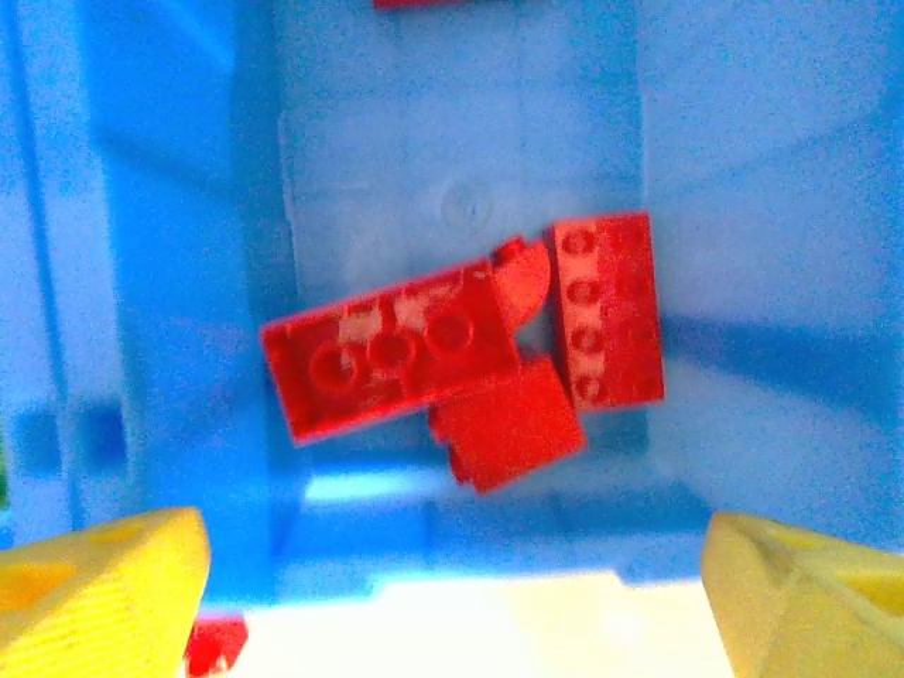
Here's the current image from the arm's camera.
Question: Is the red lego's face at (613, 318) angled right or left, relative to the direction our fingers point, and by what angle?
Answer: 6° right.

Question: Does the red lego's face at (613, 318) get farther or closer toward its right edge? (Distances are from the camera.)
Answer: Farther.

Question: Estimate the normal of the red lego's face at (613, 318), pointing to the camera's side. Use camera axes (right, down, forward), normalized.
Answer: [0.08, 0.01, -1.00]

